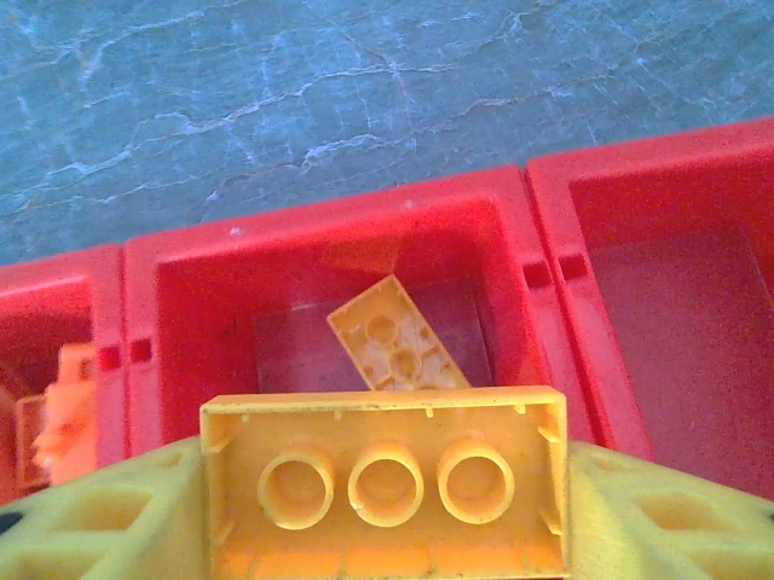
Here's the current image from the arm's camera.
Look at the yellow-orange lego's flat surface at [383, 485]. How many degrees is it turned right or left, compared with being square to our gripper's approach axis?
0°

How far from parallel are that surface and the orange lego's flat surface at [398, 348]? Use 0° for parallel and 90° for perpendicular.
10°

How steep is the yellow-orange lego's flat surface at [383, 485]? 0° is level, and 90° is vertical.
16°

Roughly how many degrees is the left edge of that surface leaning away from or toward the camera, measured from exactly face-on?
Away by 1°

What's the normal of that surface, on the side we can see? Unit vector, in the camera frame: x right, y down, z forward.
[-0.02, 0.01, -1.00]

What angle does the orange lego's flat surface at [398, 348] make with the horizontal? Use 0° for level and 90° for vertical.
6°

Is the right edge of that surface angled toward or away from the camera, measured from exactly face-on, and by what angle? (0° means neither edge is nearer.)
Toward by 2°

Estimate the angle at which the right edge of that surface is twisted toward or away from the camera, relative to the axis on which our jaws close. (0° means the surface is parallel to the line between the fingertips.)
Toward by 2°

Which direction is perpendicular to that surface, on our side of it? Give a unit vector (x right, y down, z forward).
[-0.05, -0.16, -0.99]

